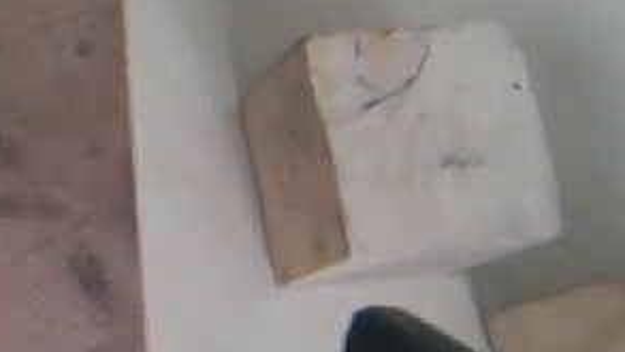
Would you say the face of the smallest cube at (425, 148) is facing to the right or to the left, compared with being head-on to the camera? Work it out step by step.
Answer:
Normal (right, down, forward): [0.33, -0.23, -0.91]
Result: to the right
